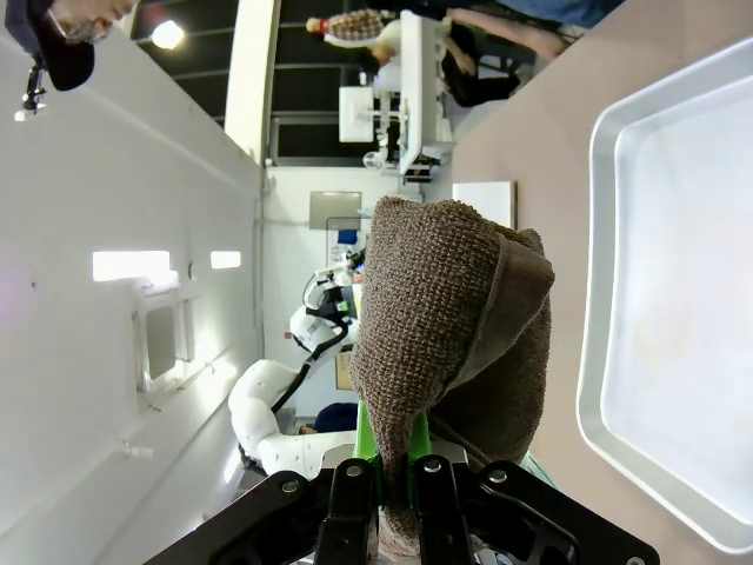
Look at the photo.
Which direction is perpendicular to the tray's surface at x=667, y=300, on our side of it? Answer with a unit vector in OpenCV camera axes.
x=-1.00, y=-0.01, z=-0.08

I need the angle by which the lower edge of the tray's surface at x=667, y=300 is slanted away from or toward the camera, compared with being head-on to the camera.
0 degrees

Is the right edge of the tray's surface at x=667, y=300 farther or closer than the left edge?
Closer

